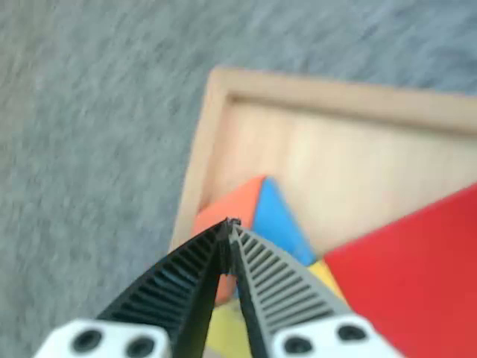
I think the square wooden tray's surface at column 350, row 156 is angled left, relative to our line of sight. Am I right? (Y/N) Y
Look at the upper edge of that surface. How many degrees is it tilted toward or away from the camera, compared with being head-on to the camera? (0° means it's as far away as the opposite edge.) away by 6°
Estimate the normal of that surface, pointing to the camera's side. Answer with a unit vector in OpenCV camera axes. [-0.47, -0.05, -0.88]
